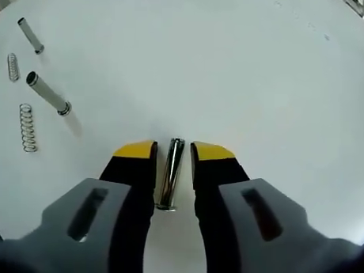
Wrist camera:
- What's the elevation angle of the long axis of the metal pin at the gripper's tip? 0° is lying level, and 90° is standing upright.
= 4 deg
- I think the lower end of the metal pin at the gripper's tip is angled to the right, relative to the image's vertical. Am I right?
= no
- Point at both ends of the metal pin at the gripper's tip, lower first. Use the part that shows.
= 164,211 and 178,137
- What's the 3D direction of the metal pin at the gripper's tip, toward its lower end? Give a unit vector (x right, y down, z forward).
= [-0.15, 0.96, -0.22]
